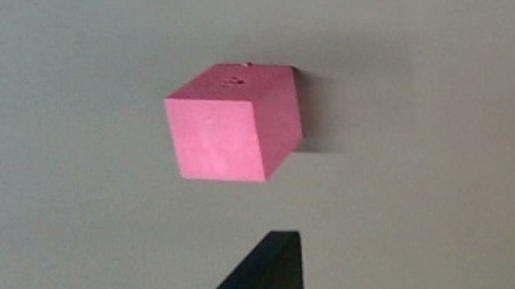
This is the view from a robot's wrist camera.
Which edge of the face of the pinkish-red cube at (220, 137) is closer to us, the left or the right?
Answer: the right edge
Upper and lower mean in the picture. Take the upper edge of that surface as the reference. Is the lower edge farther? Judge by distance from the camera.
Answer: yes
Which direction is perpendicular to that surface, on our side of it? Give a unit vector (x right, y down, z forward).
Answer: x=-0.45, y=0.45, z=-0.77
